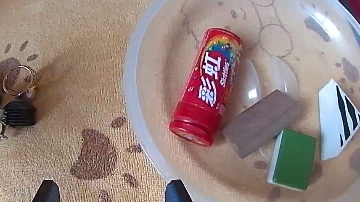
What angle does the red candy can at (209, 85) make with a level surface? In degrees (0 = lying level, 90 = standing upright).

2°

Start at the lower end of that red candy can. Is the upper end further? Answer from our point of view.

yes

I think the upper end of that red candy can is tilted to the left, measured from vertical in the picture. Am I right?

no

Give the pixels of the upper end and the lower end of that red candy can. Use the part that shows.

(227, 30) and (188, 140)

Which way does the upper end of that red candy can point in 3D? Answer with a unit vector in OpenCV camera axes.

(0.36, -0.89, 0.29)

